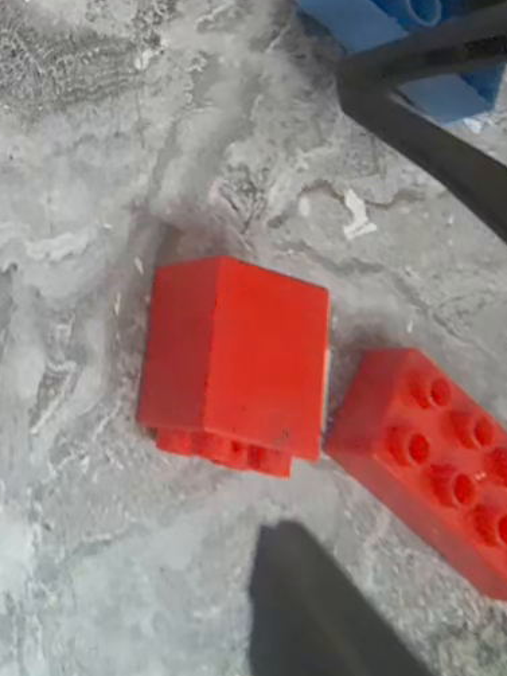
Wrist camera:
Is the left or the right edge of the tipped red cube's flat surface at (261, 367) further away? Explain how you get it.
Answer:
Normal (right, down, forward): (0.57, -0.05, -0.82)
Result: right
